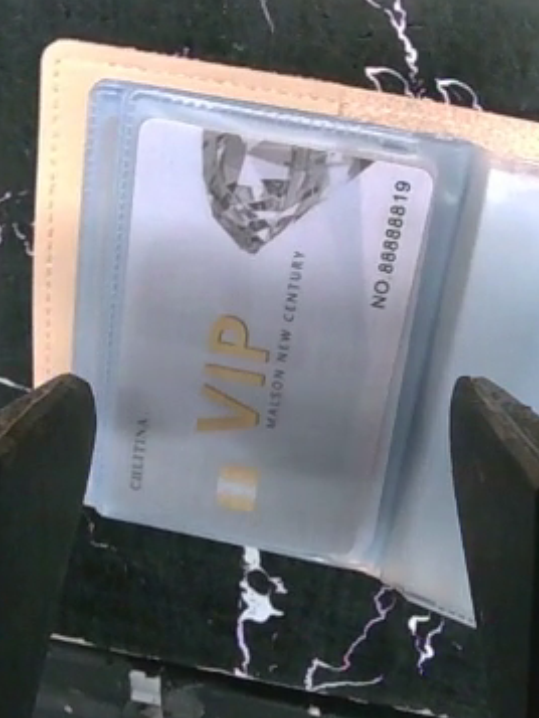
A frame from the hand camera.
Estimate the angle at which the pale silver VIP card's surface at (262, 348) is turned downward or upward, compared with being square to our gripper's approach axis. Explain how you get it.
Normal (right, down, forward): x=-0.22, y=0.41, z=-0.89
Fingers: x=0.02, y=-0.81, z=0.58
Result: Up by 30°
